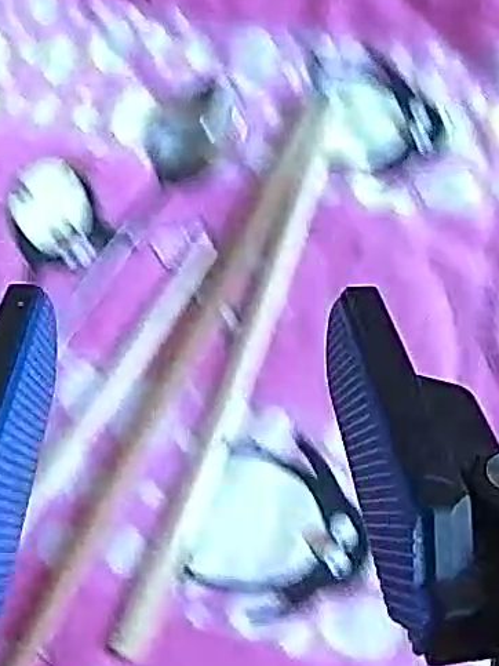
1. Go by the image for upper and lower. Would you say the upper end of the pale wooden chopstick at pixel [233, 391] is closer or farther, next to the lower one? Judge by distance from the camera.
farther
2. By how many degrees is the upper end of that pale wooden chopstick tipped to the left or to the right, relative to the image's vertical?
21 degrees right
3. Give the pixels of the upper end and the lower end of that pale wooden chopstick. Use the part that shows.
[332, 115] and [123, 658]
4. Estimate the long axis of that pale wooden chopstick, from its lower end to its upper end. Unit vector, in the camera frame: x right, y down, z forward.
[0.32, -0.86, 0.41]
